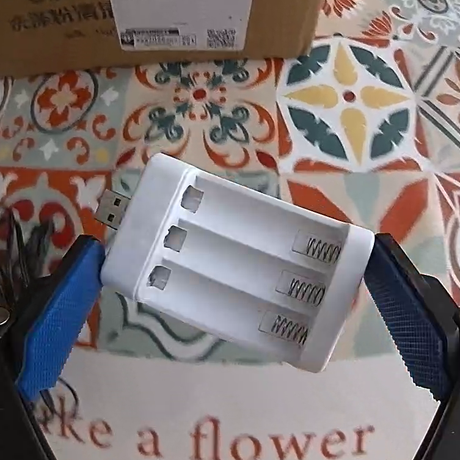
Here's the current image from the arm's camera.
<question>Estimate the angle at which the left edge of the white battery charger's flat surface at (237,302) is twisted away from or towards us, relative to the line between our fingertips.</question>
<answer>Away by 5°.</answer>
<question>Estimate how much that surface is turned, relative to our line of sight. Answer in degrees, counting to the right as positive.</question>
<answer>-4</answer>
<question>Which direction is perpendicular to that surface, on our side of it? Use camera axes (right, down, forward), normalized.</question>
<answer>[-0.09, -0.08, -0.99]</answer>
